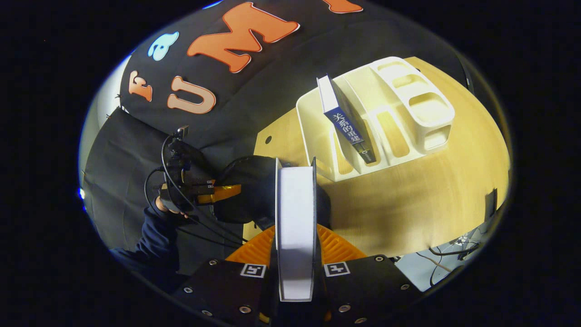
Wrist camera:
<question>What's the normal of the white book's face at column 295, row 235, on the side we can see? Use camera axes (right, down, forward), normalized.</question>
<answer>[-0.05, -0.42, -0.90]</answer>
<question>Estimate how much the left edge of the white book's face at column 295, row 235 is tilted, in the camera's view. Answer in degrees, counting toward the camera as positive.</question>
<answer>-1</answer>
